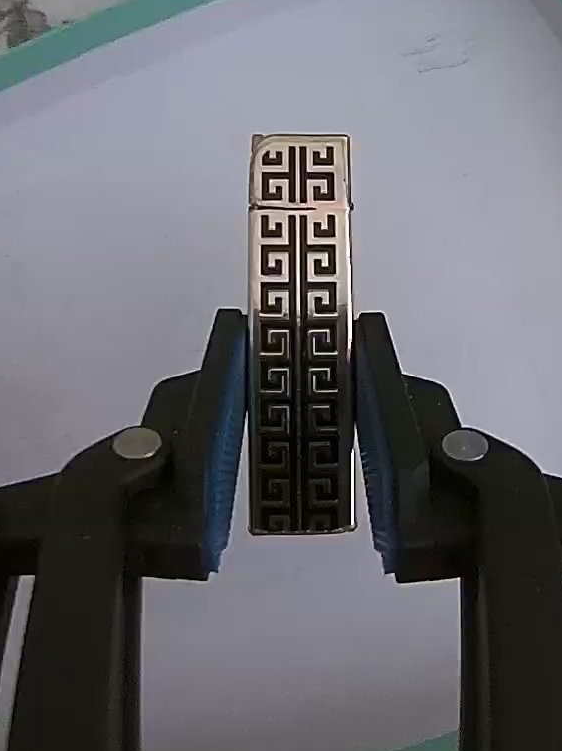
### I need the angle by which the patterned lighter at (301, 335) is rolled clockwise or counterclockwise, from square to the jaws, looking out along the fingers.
0°

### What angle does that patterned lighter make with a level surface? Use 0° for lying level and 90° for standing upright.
4°

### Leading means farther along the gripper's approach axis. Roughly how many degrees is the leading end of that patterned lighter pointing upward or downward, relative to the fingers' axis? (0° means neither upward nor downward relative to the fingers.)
55° upward

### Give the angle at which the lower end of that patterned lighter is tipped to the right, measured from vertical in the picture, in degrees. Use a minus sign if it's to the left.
0

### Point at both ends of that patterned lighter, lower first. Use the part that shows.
(302, 536) and (299, 133)

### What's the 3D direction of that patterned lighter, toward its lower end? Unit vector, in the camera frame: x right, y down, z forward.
[0.00, 1.00, -0.02]

